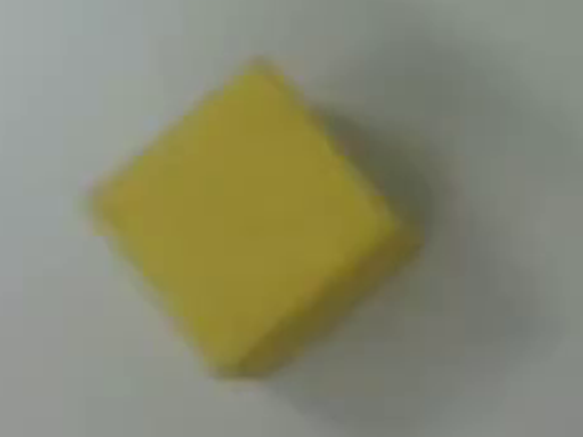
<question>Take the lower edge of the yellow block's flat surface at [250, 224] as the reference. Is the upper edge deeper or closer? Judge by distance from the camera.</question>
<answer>Deeper</answer>
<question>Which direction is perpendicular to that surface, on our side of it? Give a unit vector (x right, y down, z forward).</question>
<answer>x=-0.19, y=-0.16, z=-0.97</answer>
